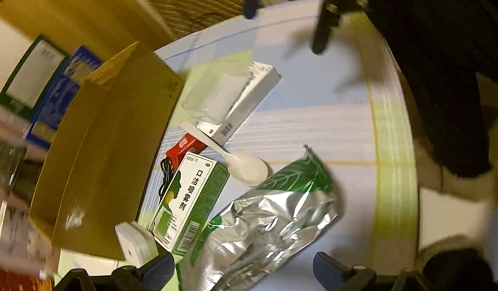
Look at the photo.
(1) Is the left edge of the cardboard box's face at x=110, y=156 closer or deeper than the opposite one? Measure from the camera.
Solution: Closer.
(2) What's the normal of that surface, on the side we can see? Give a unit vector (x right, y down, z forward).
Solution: (0.88, -0.09, -0.47)
